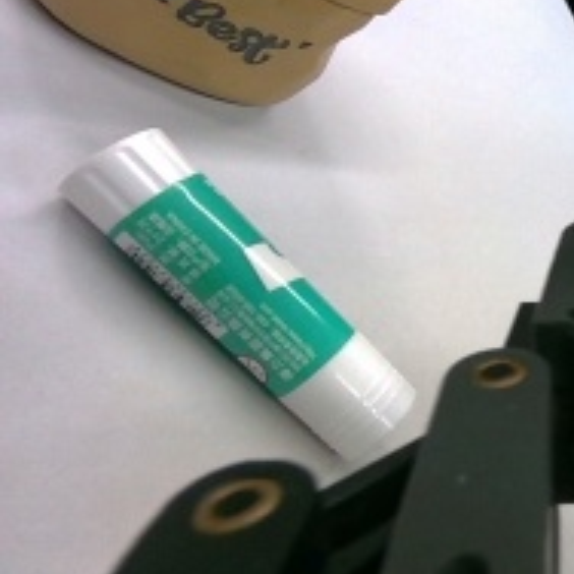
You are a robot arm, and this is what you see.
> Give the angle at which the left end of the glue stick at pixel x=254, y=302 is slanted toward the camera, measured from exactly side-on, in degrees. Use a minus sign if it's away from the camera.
1
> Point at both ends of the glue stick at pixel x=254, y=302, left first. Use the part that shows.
x=98, y=153 and x=388, y=429
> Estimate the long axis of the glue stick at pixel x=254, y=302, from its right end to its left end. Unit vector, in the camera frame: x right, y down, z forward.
(-0.67, -0.74, -0.03)
